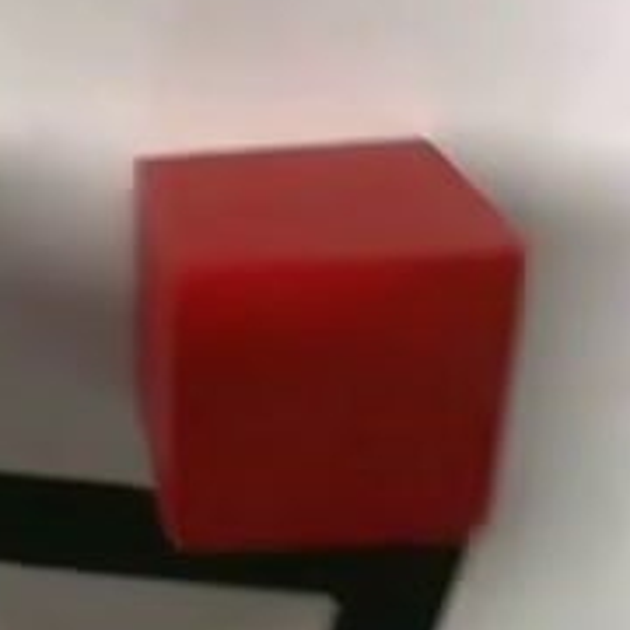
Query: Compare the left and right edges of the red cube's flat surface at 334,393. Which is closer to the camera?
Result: The left edge.
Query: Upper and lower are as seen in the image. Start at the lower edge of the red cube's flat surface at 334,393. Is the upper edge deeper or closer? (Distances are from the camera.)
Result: Closer.
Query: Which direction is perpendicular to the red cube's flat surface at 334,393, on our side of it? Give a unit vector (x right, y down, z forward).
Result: [0.24, 0.43, -0.87]
